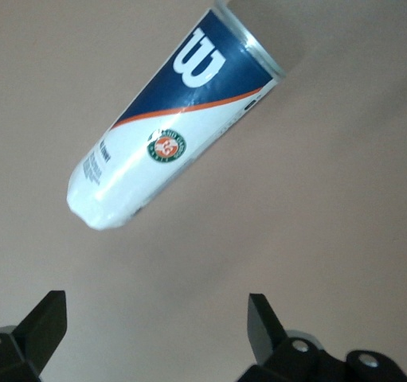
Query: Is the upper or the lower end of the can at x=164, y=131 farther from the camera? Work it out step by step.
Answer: Ends: lower x=79, y=217; upper x=257, y=38
Axis, upper to lower (right, down, forward): x=-0.72, y=0.58, z=0.38
Result: the lower end
